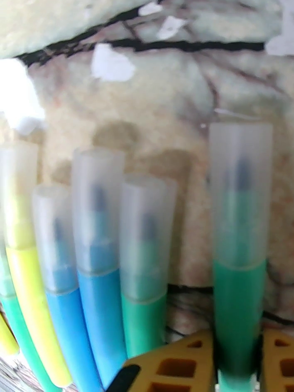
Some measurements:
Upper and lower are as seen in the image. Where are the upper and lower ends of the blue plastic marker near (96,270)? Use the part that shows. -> (96,148) and (118,387)
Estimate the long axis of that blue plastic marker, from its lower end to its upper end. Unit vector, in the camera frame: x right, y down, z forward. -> x=0.06, y=-0.97, z=-0.24
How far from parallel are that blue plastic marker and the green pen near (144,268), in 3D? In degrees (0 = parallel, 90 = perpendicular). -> 4 degrees
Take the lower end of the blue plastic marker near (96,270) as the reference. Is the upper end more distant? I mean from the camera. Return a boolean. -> False
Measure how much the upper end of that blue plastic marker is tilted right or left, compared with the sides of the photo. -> 5 degrees left
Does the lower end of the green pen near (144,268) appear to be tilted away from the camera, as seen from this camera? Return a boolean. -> True
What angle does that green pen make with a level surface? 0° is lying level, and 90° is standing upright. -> 9 degrees
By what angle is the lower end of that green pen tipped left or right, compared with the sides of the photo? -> 3 degrees left
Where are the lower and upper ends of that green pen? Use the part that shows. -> (142,359) and (153,175)
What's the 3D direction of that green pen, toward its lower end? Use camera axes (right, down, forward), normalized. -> x=-0.12, y=0.97, z=0.21
